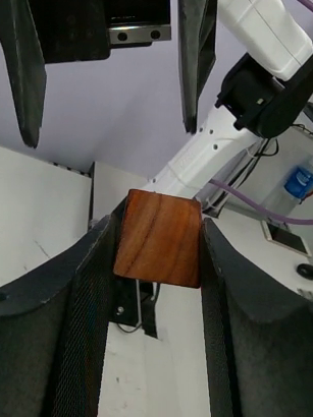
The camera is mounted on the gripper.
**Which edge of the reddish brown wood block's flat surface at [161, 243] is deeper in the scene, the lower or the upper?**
The upper edge.

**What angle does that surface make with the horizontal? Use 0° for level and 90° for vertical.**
23 deg.

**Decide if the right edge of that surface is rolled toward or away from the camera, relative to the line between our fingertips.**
Away.

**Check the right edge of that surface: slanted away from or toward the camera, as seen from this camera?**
Away.

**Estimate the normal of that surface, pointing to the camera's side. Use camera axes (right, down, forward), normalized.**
x=0.14, y=-0.62, z=-0.77

